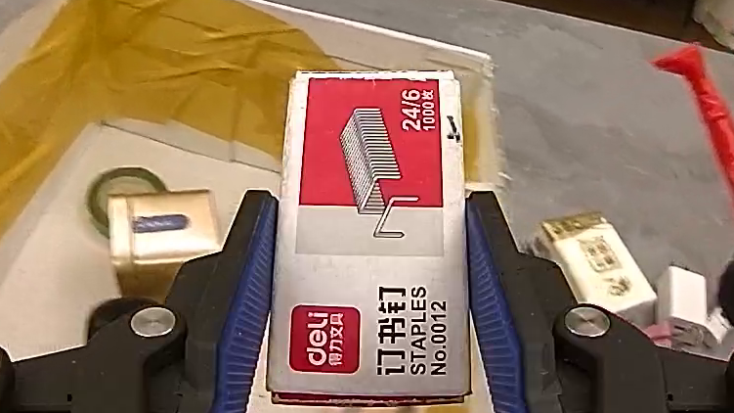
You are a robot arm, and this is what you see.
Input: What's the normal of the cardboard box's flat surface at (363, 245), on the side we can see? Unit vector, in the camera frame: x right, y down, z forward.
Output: [-0.02, -0.31, -0.95]
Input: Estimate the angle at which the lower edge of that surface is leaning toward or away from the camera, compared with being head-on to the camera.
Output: toward the camera by 15°
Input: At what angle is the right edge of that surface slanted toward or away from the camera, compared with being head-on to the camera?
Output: toward the camera by 1°
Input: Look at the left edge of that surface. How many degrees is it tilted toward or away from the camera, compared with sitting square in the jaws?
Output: away from the camera by 2°
